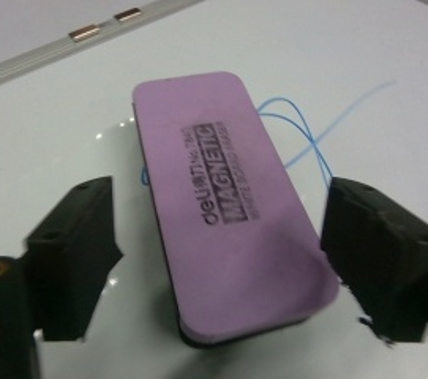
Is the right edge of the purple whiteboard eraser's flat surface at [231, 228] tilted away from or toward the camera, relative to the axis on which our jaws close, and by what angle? 3 degrees away
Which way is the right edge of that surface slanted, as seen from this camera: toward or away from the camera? away
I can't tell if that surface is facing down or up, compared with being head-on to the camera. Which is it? up
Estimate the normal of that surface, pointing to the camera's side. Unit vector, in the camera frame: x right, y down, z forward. x=0.11, y=-0.57, z=-0.82
